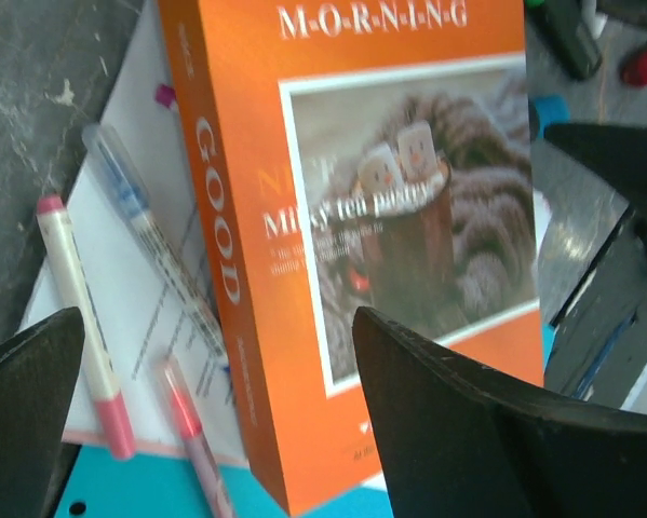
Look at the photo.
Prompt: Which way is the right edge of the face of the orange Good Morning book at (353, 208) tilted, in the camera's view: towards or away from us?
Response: Away from us.

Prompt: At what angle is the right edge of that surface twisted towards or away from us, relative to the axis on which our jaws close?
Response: 23 degrees away from us.

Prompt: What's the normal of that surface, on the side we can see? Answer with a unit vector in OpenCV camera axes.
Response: x=0.57, y=0.11, z=-0.81

